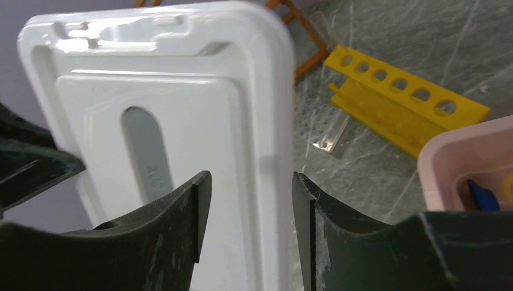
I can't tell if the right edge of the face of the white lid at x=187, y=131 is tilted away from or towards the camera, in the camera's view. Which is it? towards the camera
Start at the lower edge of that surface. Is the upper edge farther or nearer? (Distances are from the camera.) nearer
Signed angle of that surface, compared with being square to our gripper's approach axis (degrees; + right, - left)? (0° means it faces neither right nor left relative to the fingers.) -24
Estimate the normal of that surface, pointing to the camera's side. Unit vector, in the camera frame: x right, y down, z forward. (-0.39, 0.39, -0.83)
